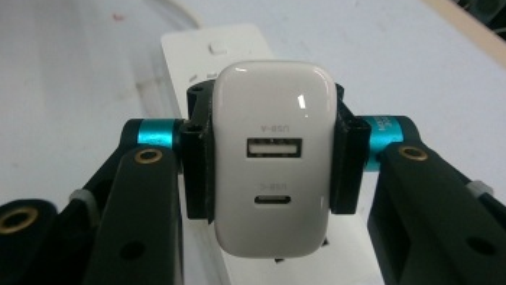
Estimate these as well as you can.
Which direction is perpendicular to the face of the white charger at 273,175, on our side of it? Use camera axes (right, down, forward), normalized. x=0.03, y=0.29, z=-0.96
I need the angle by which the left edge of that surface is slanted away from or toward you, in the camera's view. toward me by 5 degrees
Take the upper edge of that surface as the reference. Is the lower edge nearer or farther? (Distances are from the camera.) farther
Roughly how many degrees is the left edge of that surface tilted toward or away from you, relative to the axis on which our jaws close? away from me by 2 degrees
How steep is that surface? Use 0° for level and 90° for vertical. 49 degrees
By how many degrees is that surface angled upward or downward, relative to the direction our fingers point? upward by 5 degrees
